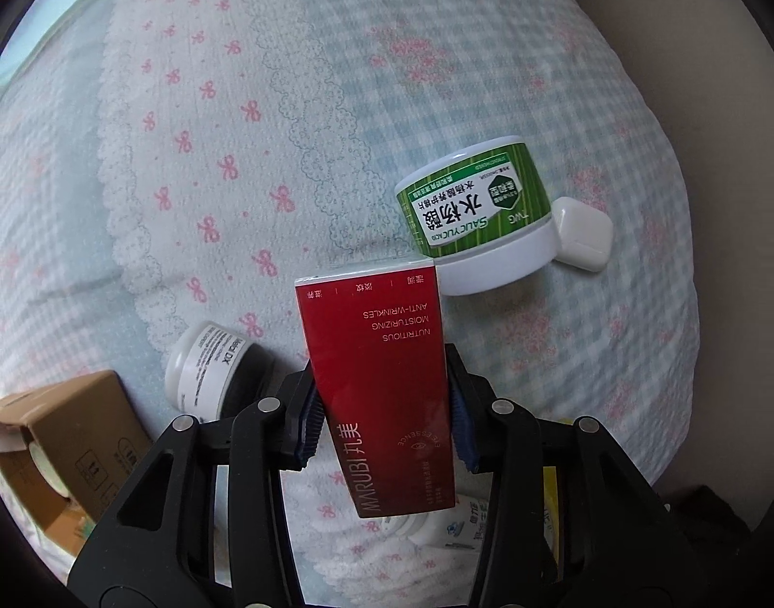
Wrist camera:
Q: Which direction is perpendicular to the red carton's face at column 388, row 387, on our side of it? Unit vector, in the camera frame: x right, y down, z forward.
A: (-0.02, 0.22, -0.98)
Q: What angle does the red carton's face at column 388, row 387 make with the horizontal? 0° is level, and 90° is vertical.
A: 9 degrees
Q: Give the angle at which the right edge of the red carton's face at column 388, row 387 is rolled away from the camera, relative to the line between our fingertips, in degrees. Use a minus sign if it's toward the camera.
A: -2
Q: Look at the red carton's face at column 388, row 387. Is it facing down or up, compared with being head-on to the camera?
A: down
